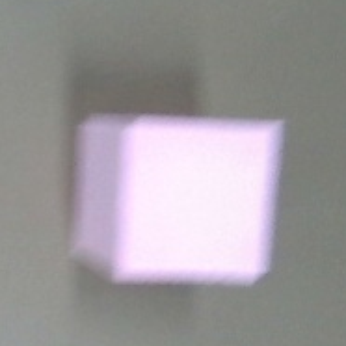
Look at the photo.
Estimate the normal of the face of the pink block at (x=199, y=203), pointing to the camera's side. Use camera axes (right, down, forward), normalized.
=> (0.41, 0.07, -0.91)
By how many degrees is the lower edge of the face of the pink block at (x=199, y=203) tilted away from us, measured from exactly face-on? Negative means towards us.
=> 7
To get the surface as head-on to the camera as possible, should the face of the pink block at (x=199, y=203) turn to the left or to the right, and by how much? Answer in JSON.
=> {"turn": "left", "degrees": 26}
